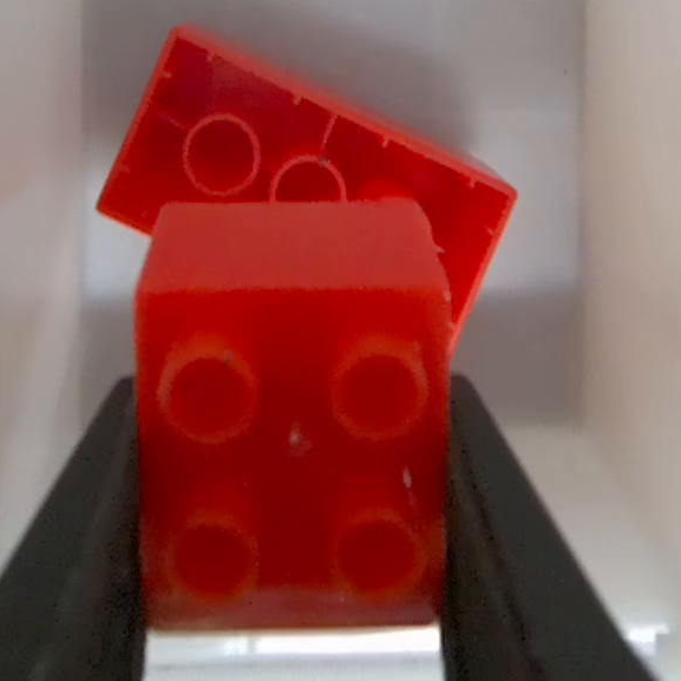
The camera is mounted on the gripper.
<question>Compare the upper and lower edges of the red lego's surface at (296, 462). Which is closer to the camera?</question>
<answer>Upper.</answer>
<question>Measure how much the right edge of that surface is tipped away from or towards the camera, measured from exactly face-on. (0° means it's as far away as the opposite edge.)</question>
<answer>Away by 2°.</answer>
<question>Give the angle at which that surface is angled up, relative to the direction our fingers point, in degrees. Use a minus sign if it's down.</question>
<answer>26</answer>
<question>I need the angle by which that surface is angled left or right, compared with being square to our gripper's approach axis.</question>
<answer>Right by 1°.</answer>
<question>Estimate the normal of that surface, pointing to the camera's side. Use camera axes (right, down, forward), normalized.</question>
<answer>(0.08, 0.41, -0.91)</answer>
